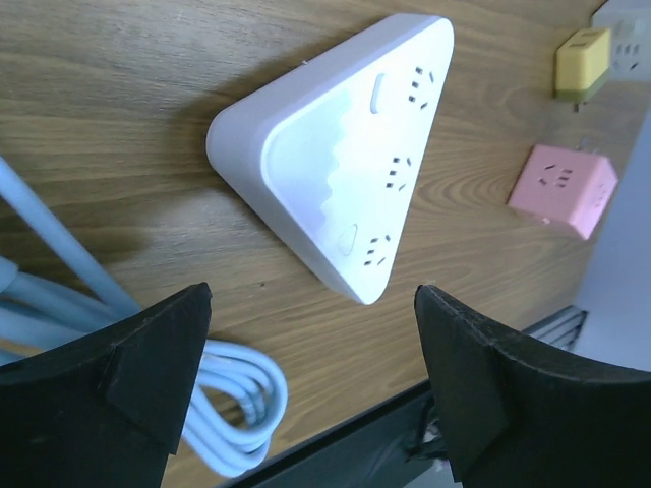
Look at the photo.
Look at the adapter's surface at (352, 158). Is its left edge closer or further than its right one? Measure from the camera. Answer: closer
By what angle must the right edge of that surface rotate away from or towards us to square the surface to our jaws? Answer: turn it 48 deg towards us
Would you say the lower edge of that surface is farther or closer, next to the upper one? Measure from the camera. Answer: farther
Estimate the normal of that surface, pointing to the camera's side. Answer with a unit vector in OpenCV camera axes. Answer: [0.74, 0.33, -0.59]
